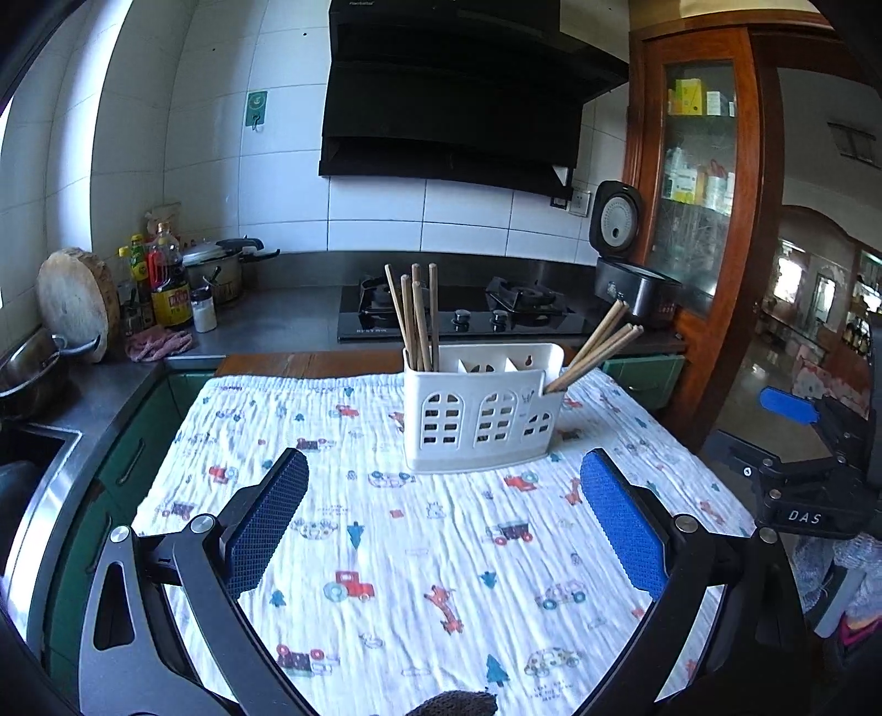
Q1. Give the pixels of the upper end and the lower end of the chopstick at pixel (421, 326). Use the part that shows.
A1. (416, 281) and (427, 371)

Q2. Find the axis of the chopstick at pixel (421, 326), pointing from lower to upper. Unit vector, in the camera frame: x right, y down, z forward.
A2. [-0.08, -0.80, -0.59]

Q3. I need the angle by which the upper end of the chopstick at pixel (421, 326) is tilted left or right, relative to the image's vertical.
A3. left by 7 degrees

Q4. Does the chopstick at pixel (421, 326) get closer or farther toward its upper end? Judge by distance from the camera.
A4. closer

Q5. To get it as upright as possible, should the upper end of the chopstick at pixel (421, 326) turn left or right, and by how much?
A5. turn it right by 9 degrees

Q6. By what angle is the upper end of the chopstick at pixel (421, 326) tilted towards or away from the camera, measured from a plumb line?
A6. towards by 10 degrees

